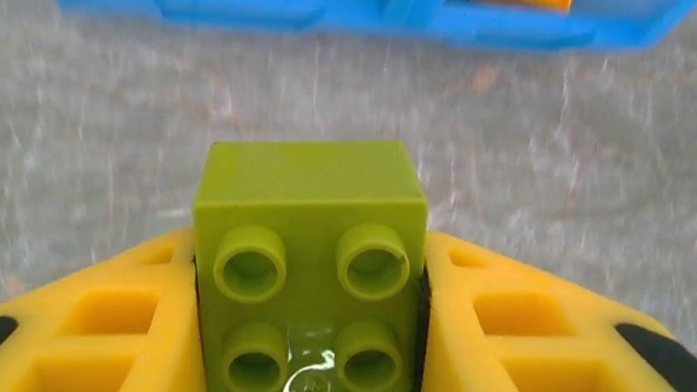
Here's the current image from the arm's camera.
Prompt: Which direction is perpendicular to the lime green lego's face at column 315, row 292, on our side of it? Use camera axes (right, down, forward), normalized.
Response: [0.10, 0.45, -0.89]

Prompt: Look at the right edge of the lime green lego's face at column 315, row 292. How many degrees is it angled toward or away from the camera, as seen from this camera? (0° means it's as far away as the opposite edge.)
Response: Away by 3 deg.

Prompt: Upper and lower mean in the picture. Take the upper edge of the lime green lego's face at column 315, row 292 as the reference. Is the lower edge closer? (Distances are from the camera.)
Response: No.

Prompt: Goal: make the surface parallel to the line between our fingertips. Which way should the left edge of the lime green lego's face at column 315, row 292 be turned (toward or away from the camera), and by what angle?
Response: Turn it away from the camera by 3 deg.

